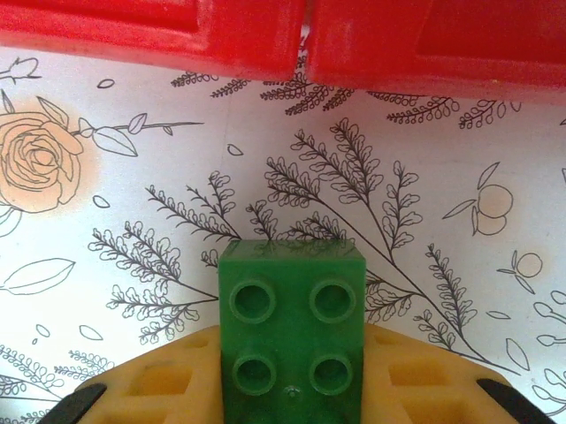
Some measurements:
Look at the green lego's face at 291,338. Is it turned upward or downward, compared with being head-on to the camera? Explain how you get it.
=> Normal (right, down, forward): [-0.02, 0.13, -0.99]
Result: Downward
